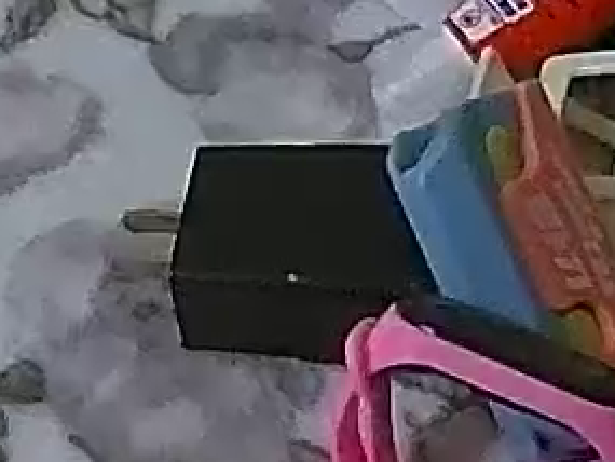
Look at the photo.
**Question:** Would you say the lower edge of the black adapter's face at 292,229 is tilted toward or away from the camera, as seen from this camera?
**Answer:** Toward the camera

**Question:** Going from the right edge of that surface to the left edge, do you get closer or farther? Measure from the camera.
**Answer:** Farther

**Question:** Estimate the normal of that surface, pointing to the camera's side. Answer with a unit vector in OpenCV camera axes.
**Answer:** x=-0.18, y=-0.75, z=-0.64

